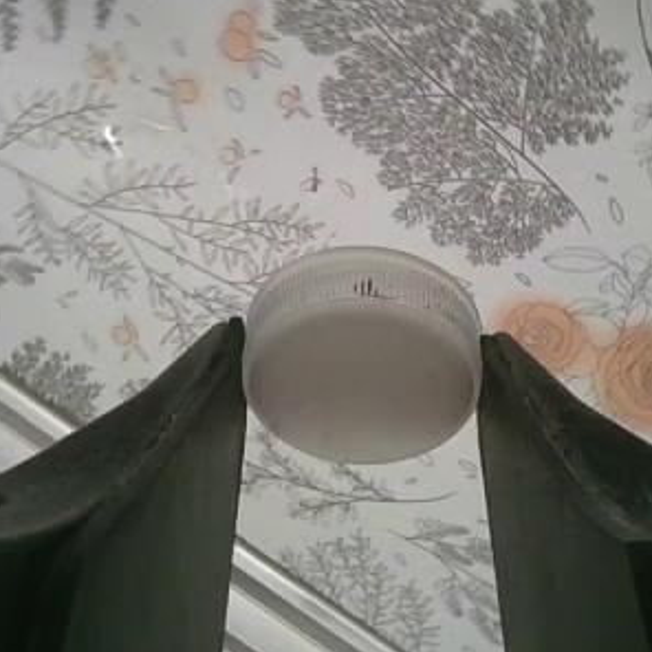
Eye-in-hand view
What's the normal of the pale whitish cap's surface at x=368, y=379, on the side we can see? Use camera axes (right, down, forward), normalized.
[-0.03, 0.61, -0.79]
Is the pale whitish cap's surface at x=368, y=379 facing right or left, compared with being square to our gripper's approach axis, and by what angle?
Right by 1 degree
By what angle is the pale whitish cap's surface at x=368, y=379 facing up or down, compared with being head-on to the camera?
Down by 41 degrees
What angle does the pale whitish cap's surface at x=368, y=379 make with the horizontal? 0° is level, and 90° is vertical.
21 degrees
